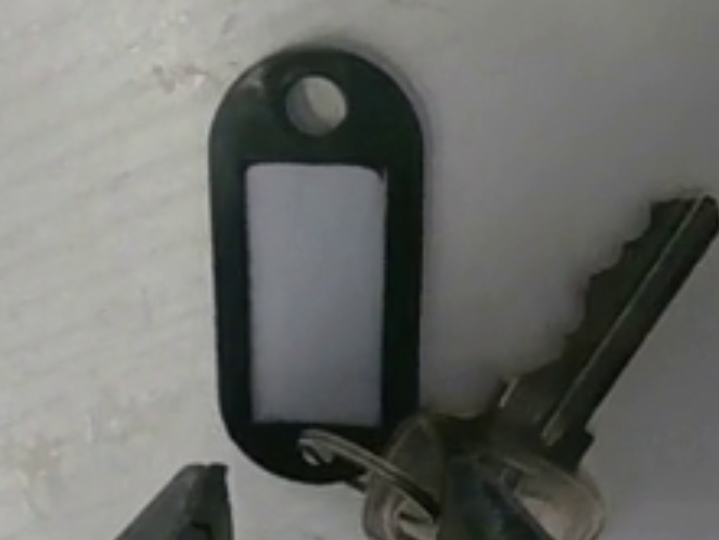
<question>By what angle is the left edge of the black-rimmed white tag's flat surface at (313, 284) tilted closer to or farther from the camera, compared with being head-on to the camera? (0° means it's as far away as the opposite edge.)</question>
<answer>farther by 15 degrees</answer>
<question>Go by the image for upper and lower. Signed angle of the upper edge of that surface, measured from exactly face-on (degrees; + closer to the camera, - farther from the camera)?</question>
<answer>20</answer>
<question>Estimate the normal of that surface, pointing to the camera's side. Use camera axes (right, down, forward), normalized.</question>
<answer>[-0.22, 0.33, -0.92]</answer>
